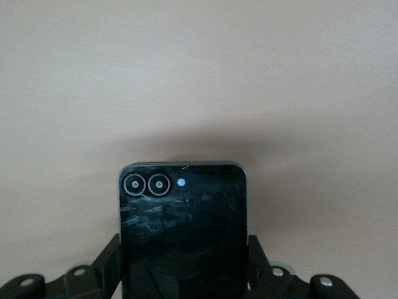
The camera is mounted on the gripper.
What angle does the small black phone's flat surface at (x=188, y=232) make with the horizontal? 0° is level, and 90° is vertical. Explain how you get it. Normal (right, down, forward): (0.01, 0.00, -1.00)
Up: (0.07, 0.15, -0.99)
Result: 9°.
